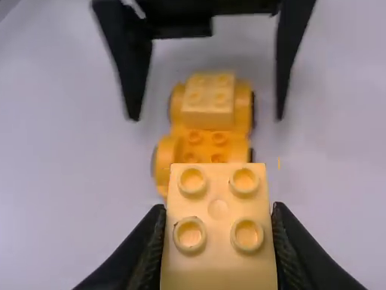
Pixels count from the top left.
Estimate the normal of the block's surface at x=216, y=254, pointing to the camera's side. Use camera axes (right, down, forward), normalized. (-0.08, -0.41, -0.91)
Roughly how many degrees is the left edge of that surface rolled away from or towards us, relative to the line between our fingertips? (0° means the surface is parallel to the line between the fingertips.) 1° towards
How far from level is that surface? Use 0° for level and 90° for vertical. 9°
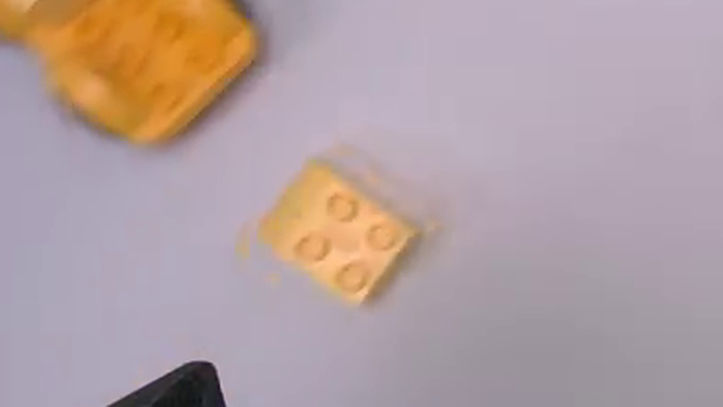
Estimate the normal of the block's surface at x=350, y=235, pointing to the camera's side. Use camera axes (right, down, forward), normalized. (-0.10, -0.12, -0.99)
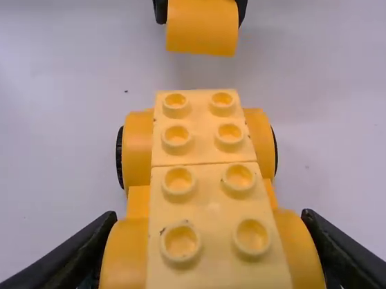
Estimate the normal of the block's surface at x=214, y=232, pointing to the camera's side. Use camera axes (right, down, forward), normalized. (0.02, -0.68, -0.74)
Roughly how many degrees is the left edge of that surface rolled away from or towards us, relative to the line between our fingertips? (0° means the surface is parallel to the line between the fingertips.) 4° towards
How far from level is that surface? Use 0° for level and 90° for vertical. 2°
